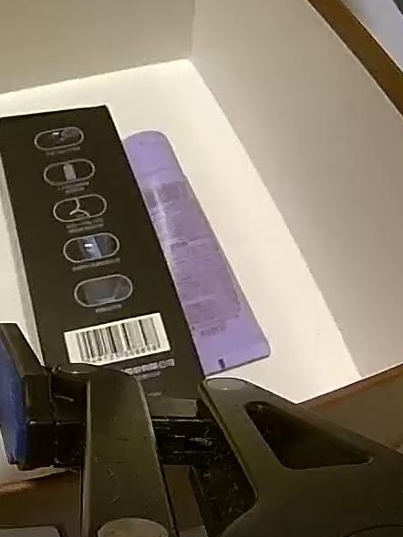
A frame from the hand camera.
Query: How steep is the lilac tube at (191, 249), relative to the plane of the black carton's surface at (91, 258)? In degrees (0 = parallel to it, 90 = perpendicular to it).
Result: 14°
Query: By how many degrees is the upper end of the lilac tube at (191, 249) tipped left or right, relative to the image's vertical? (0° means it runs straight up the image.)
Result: 22° left
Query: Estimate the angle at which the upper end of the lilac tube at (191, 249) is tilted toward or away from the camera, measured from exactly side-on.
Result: 16° away
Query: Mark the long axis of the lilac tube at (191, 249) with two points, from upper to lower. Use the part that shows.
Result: (141, 130) and (237, 369)
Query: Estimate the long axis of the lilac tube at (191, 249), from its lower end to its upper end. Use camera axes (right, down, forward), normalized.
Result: (-0.37, -0.90, 0.24)
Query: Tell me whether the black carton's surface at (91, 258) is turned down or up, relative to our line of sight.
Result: Up
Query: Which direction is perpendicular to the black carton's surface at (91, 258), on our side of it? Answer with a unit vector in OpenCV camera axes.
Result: (0.12, -0.55, -0.83)
